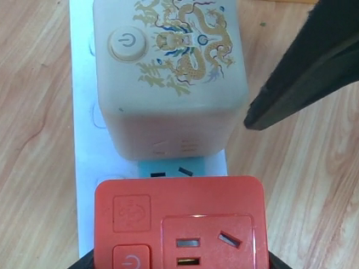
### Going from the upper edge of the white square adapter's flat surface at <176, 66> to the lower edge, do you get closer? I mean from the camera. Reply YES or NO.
YES

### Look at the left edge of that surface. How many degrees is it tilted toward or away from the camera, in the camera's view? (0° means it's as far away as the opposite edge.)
toward by 3°

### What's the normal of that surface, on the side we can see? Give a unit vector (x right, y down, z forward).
x=0.05, y=-0.37, z=-0.93

